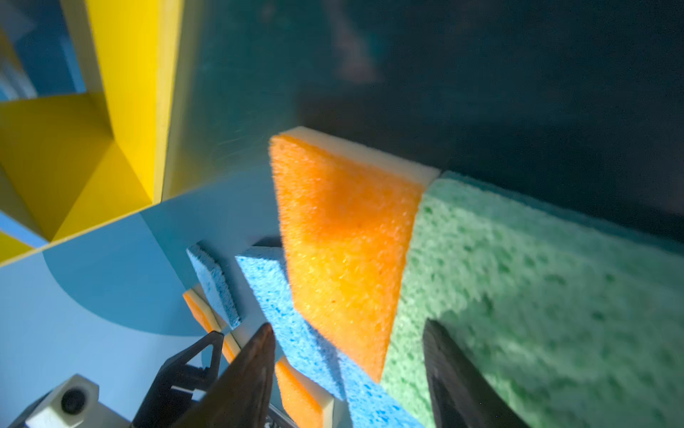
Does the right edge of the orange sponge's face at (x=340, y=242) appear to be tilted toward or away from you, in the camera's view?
toward

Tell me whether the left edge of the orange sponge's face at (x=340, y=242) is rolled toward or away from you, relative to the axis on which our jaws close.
away

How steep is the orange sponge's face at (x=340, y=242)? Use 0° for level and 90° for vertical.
3 degrees

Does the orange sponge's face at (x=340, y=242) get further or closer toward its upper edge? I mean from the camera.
closer

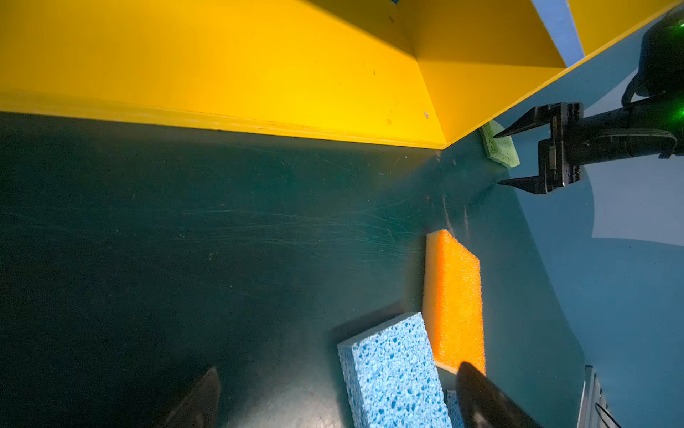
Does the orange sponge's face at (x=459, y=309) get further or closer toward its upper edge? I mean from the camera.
further

